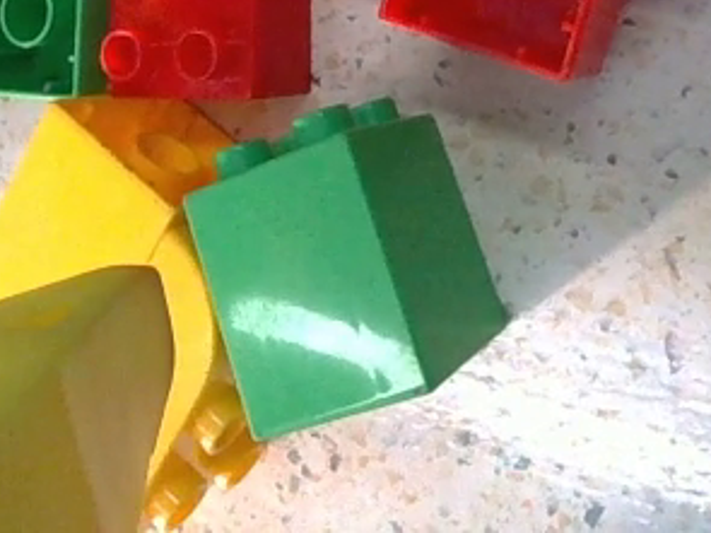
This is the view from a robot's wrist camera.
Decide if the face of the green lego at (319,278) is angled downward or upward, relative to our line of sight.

Down

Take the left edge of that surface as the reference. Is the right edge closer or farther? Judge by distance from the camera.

Closer

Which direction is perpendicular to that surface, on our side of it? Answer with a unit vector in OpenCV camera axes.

(-0.46, 0.21, -0.86)

